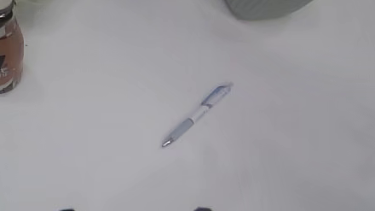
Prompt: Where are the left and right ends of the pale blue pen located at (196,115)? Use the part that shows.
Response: (163,147) and (231,82)

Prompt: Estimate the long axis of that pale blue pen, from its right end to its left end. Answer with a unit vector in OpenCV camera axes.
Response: x=-0.61, y=0.56, z=-0.56

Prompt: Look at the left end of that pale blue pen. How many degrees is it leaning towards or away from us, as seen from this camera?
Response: Towards us by 34 degrees

